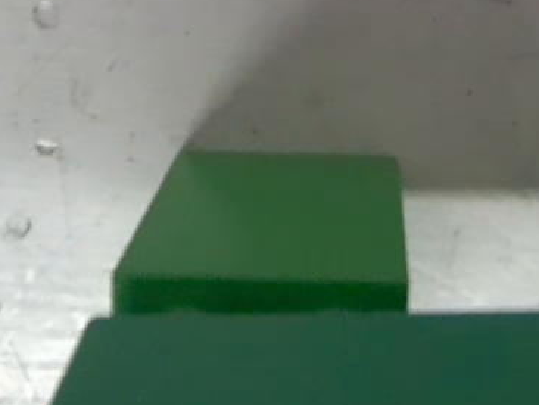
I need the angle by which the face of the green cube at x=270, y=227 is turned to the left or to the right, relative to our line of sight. 2 degrees to the right
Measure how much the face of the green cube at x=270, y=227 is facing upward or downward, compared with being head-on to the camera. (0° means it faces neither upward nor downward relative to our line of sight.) 65 degrees upward
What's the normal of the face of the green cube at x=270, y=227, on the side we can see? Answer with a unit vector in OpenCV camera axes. x=0.02, y=-0.92, z=-0.40
